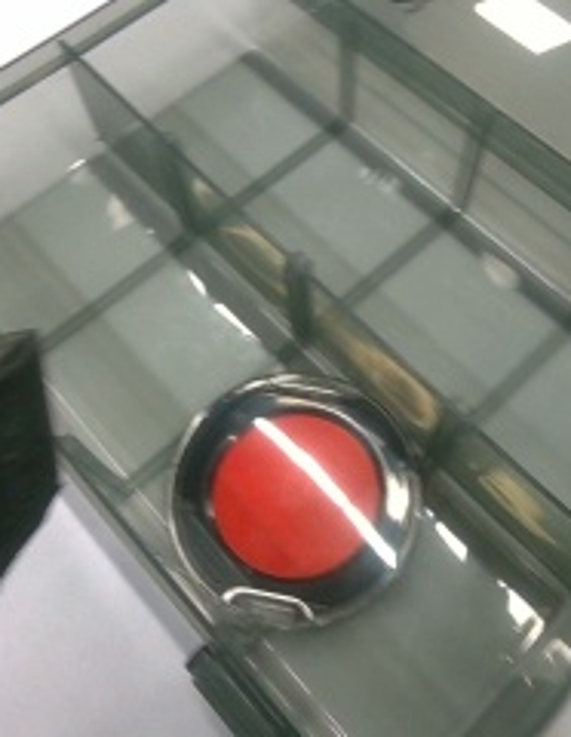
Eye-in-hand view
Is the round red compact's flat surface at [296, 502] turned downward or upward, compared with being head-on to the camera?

Upward.

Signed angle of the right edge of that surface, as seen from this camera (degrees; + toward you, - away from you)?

3

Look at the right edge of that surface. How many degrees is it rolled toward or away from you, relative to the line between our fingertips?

1 degree toward me.

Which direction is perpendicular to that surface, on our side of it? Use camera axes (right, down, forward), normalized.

x=-0.06, y=-0.42, z=-0.91

